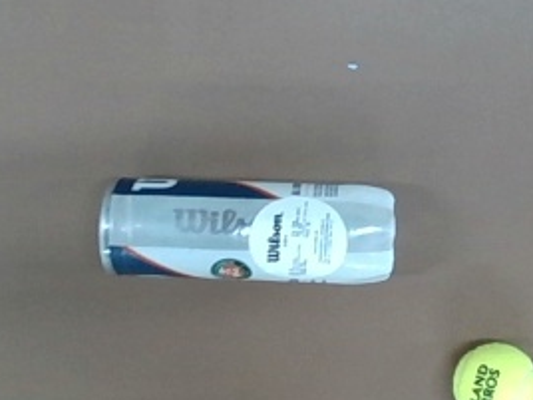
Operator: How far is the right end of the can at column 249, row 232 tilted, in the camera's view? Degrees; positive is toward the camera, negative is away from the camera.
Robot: 7
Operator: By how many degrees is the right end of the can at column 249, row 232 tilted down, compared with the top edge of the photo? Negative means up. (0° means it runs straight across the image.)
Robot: 2
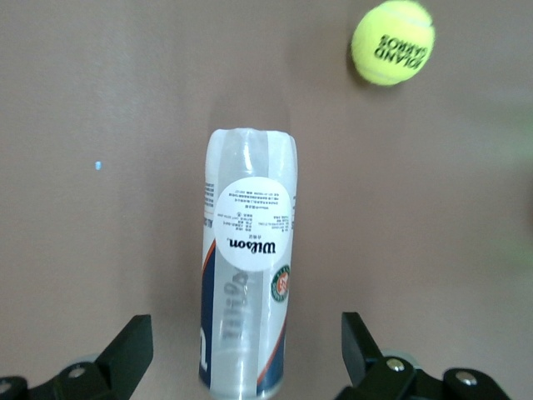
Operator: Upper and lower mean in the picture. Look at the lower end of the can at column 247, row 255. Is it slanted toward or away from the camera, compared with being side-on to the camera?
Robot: Away.
